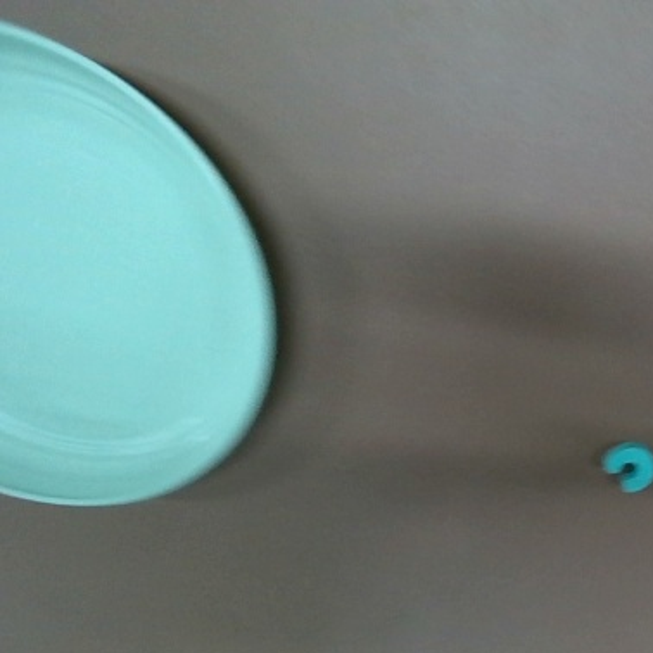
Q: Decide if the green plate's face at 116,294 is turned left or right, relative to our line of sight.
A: Left
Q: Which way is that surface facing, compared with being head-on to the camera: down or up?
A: Down
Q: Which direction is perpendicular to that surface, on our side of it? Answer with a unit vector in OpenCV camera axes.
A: [-0.31, 0.24, -0.92]
